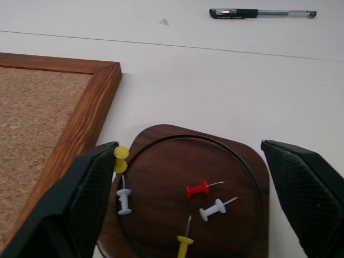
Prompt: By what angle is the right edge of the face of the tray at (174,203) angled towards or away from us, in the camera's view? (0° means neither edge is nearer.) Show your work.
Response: Normal (right, down, forward): (0.02, -0.60, -0.80)
Result: away by 2°

